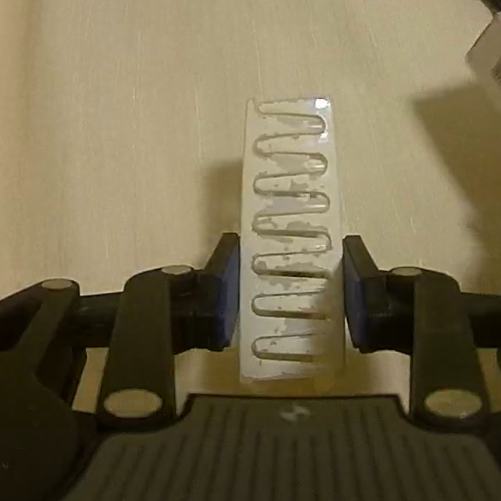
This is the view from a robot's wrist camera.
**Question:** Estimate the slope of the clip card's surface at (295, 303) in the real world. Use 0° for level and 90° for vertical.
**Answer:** 5 deg

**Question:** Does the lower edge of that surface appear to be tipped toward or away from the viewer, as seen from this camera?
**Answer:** toward the viewer

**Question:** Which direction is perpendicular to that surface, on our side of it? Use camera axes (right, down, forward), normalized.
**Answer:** (-0.12, -0.33, -0.94)

